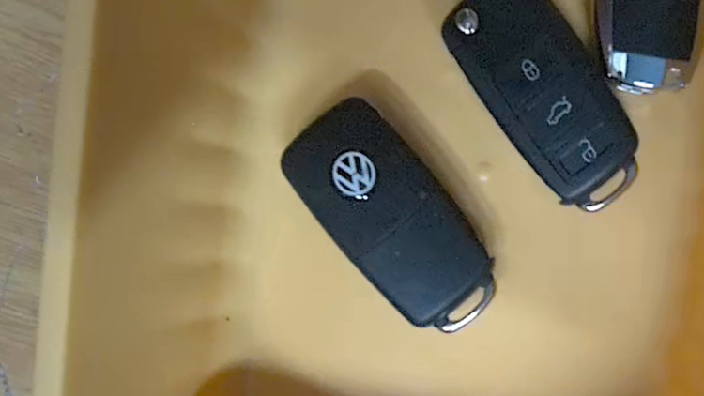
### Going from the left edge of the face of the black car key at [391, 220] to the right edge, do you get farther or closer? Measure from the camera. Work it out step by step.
Normal (right, down, forward): (-0.21, -0.06, -0.98)
Result: closer

